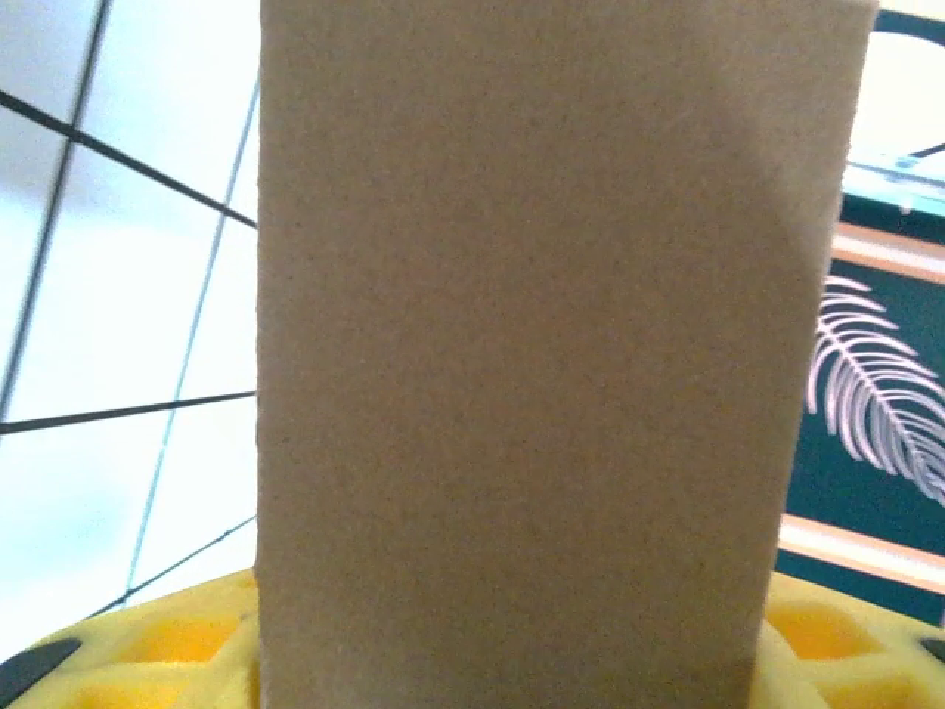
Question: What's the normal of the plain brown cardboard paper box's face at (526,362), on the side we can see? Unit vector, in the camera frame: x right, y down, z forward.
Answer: x=-0.03, y=0.15, z=-0.99

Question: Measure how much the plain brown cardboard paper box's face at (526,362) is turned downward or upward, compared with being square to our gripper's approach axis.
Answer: 17 degrees upward

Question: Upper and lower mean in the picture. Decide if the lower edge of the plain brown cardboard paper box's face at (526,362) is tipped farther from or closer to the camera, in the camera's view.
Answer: Farther from the camera

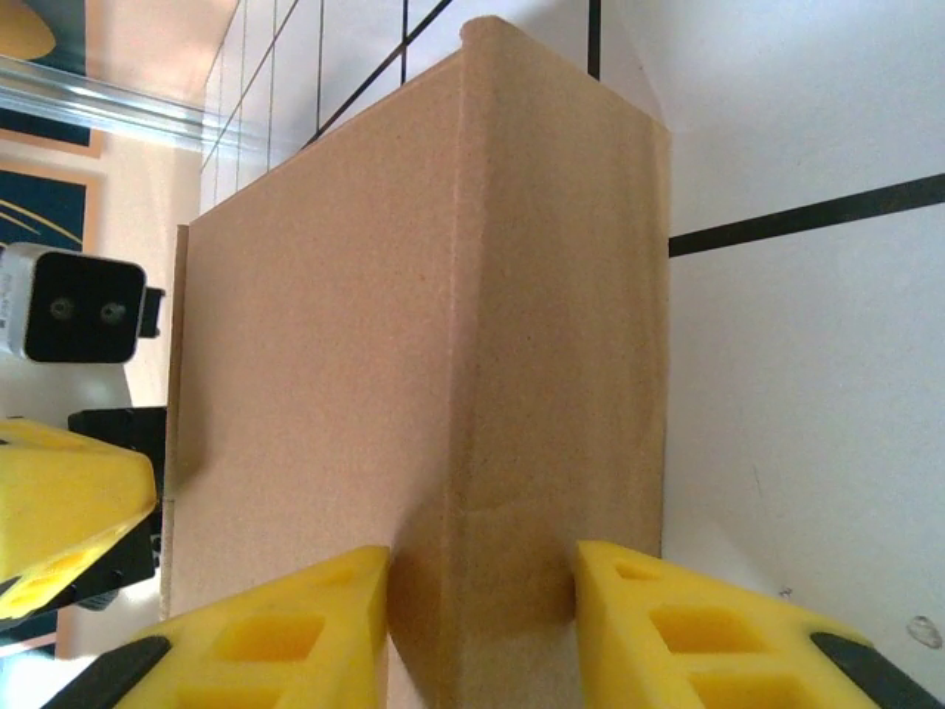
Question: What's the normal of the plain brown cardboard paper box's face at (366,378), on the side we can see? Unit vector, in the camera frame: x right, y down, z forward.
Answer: x=-0.75, y=-0.07, z=-0.66

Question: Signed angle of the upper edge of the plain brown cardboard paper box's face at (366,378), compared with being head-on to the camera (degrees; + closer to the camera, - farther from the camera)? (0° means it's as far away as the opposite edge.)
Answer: -5

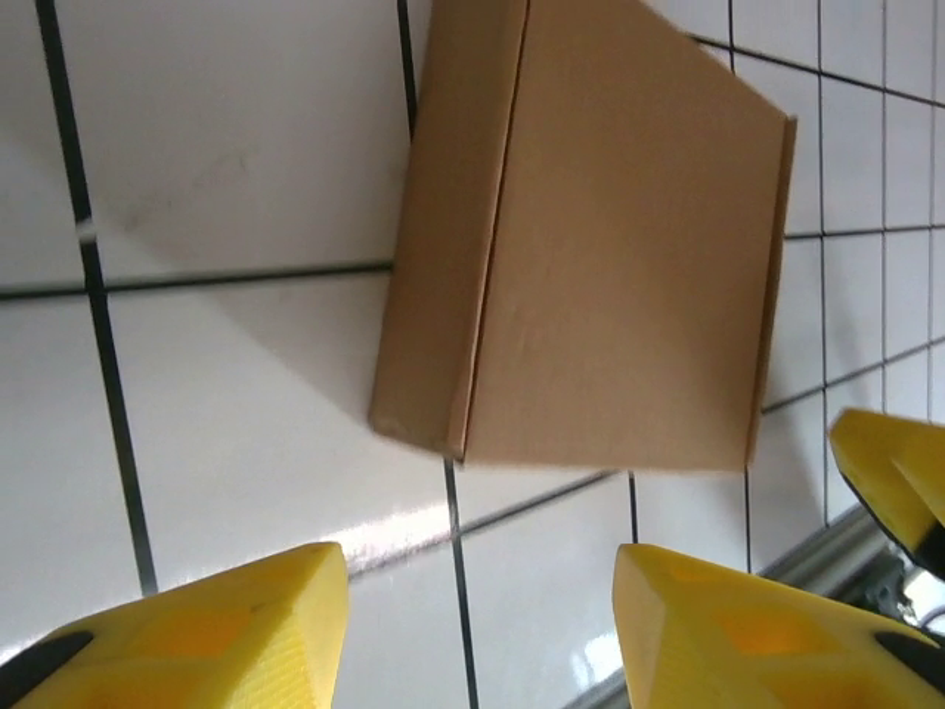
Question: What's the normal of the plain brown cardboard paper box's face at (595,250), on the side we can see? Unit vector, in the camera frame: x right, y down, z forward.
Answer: x=0.59, y=0.05, z=-0.81

